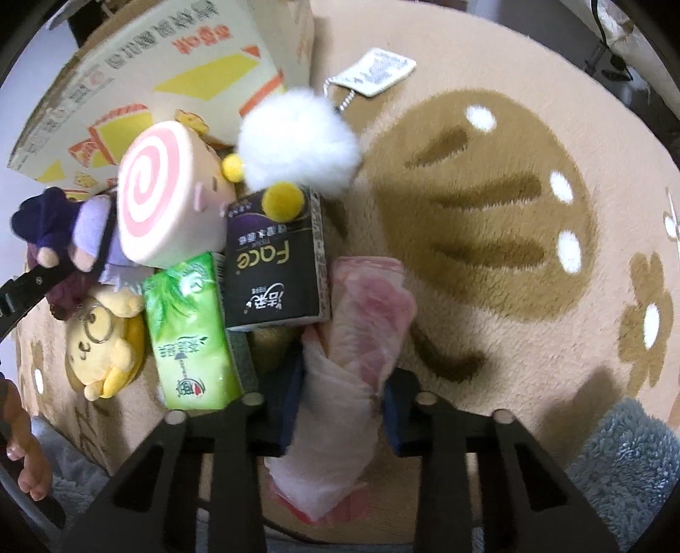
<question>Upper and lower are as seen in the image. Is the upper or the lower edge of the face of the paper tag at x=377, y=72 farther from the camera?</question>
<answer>Upper</answer>
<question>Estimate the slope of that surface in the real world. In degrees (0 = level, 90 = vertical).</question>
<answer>5°</answer>
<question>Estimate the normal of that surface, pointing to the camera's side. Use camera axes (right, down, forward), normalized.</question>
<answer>(-0.19, -0.15, -0.97)</answer>
